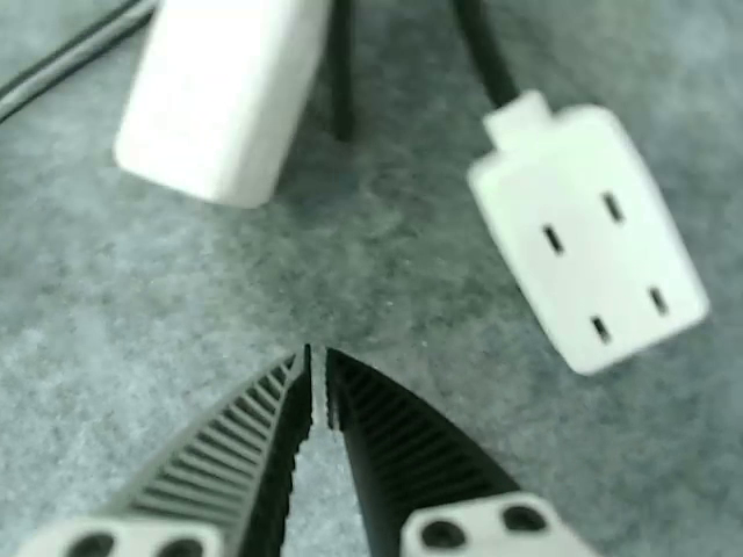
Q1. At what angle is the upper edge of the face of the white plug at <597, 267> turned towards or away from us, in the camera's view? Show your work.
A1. Normal (right, down, forward): x=-0.09, y=0.29, z=-0.95
Result: towards by 16 degrees

